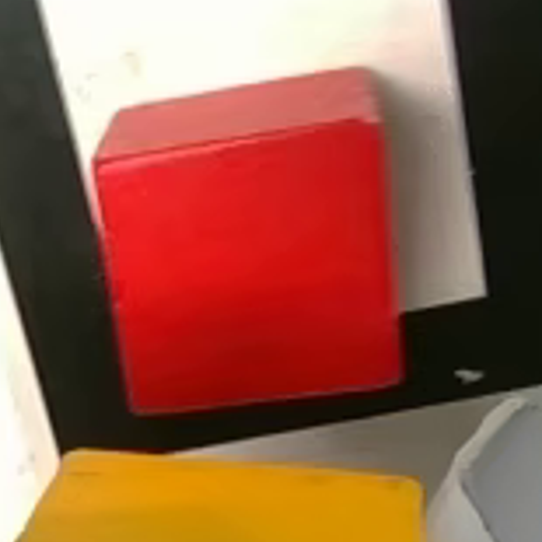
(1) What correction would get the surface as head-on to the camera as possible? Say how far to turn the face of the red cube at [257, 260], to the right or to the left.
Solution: Turn it 1° to the right.
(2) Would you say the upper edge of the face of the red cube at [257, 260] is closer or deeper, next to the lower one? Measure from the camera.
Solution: Closer.
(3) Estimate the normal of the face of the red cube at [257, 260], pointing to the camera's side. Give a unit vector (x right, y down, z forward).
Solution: [0.00, 0.33, -0.94]
